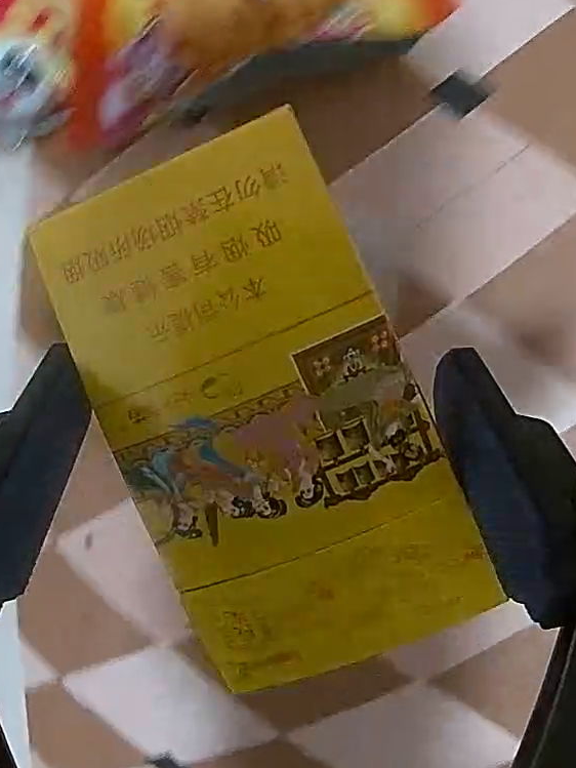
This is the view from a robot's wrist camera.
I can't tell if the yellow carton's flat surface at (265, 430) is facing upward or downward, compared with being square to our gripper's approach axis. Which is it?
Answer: Up
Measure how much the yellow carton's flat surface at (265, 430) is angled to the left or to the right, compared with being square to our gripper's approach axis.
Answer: 7° left
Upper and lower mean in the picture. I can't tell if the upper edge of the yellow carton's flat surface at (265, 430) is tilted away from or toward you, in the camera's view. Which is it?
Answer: Toward
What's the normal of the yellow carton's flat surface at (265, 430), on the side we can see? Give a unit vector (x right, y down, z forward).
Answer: (-0.06, 0.07, -1.00)
